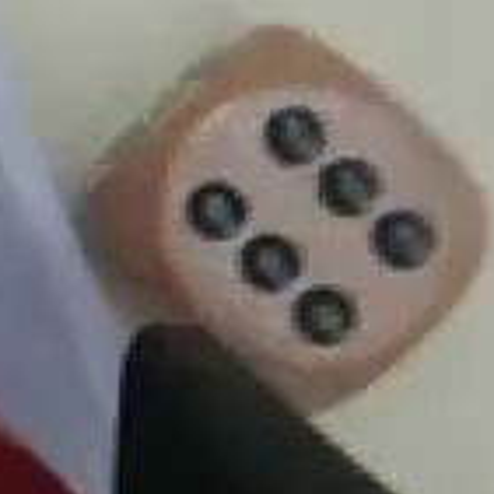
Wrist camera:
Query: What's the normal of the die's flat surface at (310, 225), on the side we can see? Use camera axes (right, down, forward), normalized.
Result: x=0.17, y=0.02, z=-0.99
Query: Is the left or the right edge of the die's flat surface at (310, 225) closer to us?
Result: the left edge
